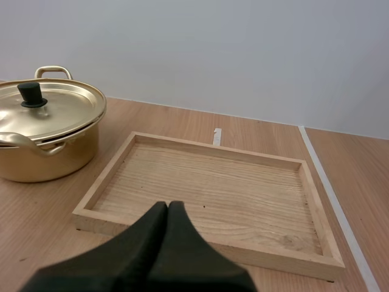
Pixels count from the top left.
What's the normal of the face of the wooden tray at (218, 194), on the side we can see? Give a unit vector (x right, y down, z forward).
[0.09, -0.81, -0.58]

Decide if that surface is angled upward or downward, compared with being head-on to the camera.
up

